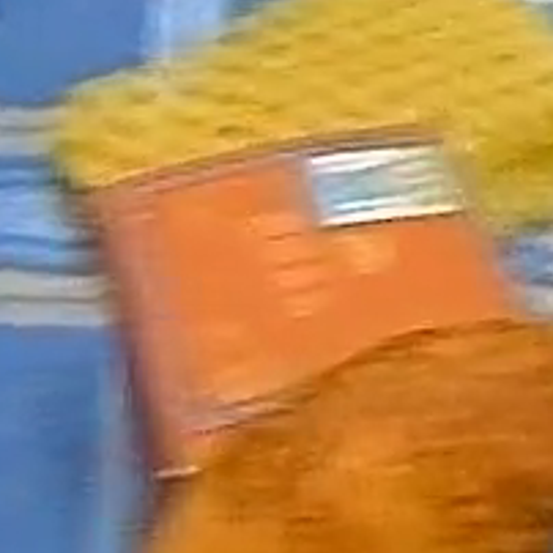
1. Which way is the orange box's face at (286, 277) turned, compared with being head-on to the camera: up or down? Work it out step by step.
Normal (right, down, forward): [-0.01, -0.66, -0.75]
Result: Up.
